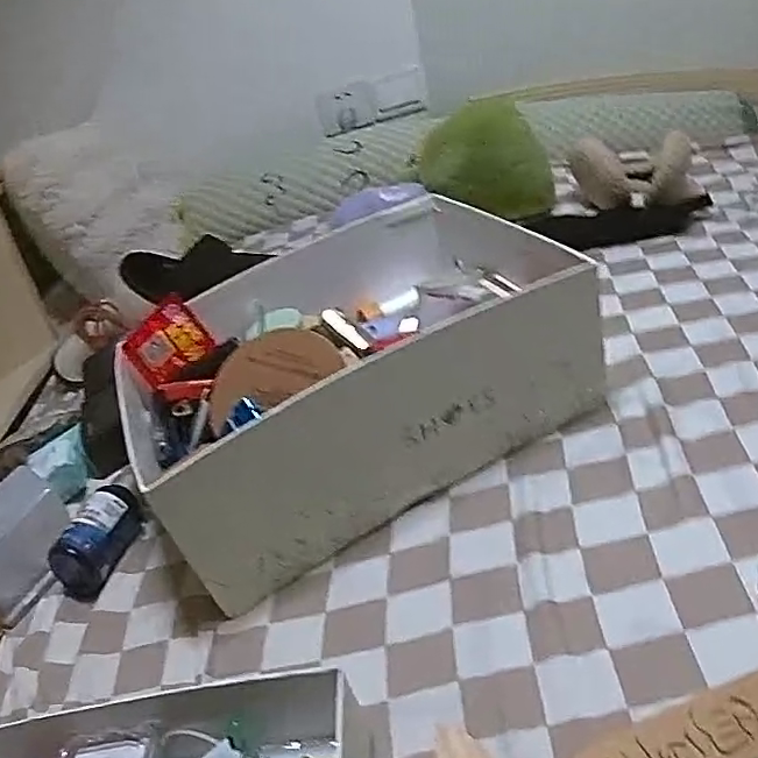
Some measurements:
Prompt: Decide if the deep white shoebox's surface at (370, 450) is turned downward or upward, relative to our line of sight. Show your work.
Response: Normal (right, down, forward): [0.37, 0.36, -0.86]
Result: downward

